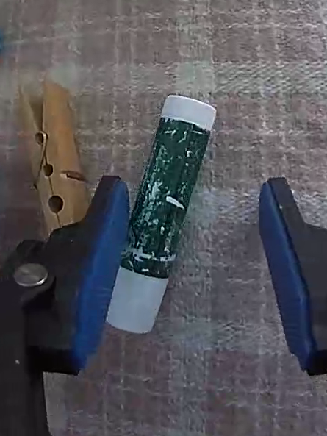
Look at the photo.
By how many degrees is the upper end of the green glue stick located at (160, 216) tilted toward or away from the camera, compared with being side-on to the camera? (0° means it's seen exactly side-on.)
Toward by 5 degrees.
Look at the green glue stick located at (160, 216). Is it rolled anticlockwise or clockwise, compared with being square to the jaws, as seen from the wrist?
Clockwise.
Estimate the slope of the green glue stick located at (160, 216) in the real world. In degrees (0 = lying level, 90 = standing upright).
0 degrees.
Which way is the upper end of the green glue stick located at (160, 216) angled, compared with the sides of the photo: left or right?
Right.
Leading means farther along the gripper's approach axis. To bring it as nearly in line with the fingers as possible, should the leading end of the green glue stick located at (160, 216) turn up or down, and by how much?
Turn it down by 60 degrees.
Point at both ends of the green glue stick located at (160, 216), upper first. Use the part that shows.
(191, 98) and (128, 332)
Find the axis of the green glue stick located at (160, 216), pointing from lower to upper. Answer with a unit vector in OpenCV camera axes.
[0.26, -0.96, -0.08]
